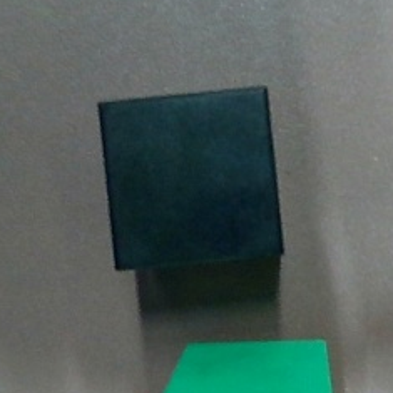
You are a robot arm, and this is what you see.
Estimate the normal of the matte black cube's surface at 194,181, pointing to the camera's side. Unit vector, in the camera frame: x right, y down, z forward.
(-0.14, 0.00, -0.99)

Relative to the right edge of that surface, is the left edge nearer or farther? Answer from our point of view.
farther

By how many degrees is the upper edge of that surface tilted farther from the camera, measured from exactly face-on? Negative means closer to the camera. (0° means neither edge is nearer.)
1

